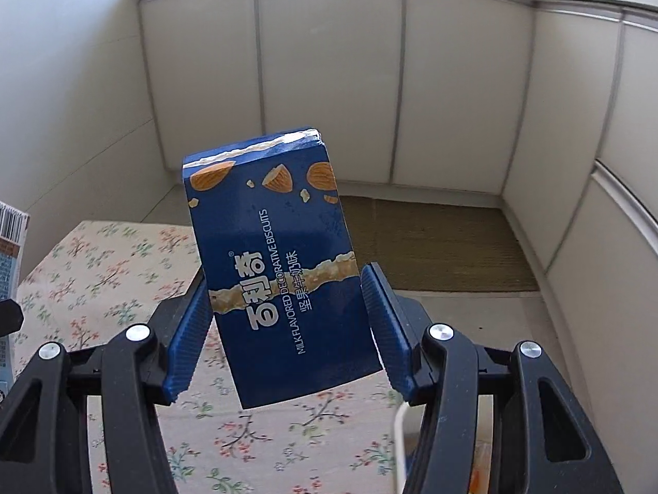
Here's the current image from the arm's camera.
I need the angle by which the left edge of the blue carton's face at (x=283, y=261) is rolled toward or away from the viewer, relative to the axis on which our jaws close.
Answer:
toward the viewer by 2 degrees
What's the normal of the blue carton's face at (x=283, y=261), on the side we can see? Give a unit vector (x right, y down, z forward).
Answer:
(0.17, -0.06, -0.98)
